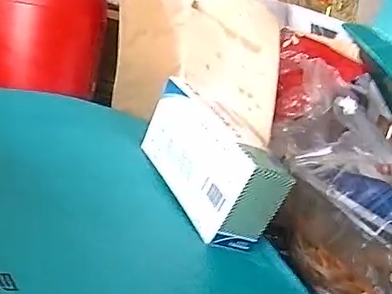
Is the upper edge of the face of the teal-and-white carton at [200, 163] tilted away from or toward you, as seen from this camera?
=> Away from me
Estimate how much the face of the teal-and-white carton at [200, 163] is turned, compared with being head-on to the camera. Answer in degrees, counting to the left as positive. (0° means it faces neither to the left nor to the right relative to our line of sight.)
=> 52
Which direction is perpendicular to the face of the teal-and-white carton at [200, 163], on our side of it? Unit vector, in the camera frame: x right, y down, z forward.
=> x=-0.78, y=-0.18, z=-0.60
